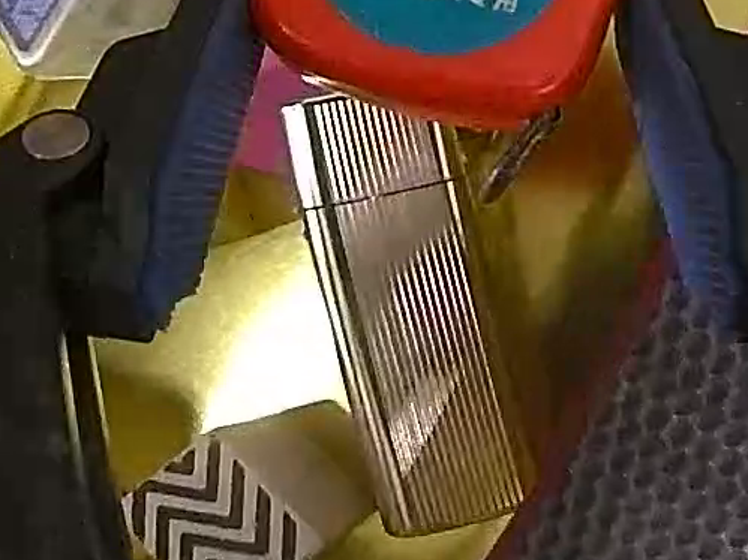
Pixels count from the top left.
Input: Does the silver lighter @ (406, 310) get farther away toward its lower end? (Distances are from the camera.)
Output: Yes
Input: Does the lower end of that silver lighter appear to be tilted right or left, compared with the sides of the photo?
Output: Right
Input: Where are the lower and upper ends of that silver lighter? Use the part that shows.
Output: (462, 527) and (356, 87)
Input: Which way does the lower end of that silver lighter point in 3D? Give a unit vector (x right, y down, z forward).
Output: (0.20, 0.97, 0.11)
